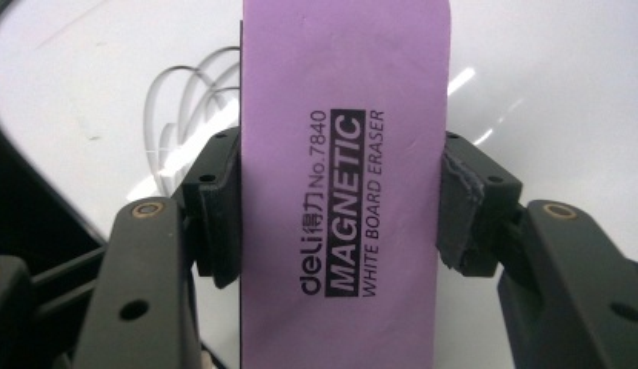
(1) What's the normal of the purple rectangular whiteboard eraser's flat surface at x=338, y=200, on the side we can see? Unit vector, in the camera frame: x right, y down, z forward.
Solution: x=0.08, y=0.13, z=-0.99
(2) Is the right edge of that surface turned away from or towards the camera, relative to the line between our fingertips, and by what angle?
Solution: away by 3°
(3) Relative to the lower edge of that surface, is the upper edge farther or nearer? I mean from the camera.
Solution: nearer
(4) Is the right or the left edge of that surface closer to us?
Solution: left
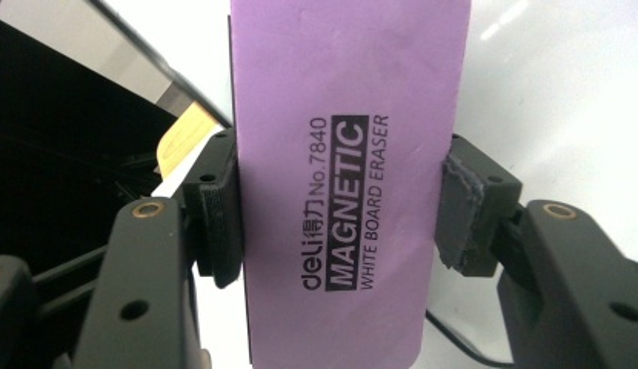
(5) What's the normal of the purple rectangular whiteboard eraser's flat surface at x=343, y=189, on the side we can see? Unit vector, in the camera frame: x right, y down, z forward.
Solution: x=0.09, y=0.27, z=-0.96
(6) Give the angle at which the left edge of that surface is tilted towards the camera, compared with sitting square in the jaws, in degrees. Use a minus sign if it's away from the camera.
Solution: 4
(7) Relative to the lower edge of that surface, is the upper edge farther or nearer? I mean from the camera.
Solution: nearer
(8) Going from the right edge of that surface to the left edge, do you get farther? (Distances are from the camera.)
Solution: no
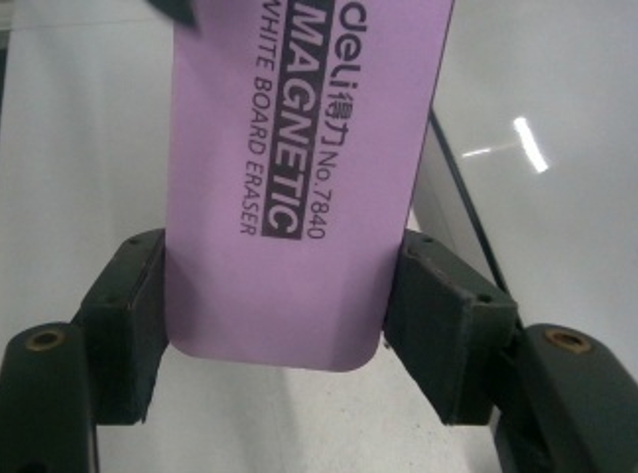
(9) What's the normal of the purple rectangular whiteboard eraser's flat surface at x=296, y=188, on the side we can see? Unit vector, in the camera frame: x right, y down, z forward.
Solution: x=0.13, y=0.29, z=-0.95
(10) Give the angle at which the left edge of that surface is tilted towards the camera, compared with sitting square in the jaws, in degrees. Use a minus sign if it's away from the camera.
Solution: -3
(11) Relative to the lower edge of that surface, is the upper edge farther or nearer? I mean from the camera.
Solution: nearer
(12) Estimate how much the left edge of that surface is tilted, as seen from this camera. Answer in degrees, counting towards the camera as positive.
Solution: 5
